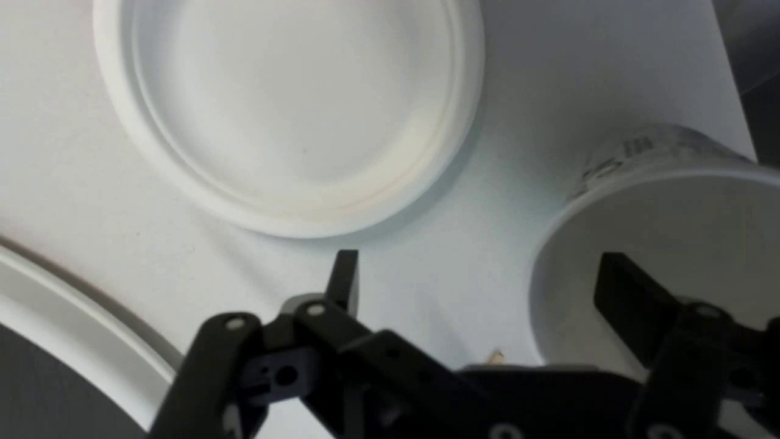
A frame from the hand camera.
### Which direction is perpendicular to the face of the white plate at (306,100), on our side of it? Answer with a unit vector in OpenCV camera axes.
(0.09, 0.32, -0.94)

